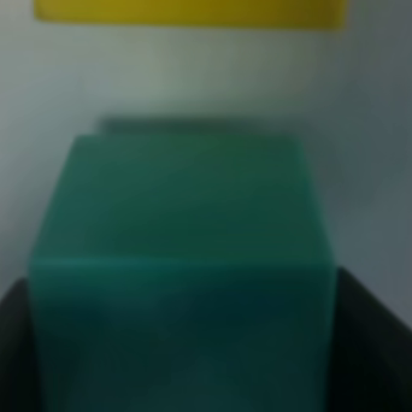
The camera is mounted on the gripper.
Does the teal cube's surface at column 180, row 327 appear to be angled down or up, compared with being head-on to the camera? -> down
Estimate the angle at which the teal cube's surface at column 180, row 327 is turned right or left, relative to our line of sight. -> 0°
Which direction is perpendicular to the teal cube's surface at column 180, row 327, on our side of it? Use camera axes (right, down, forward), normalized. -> (0.04, 0.42, -0.91)
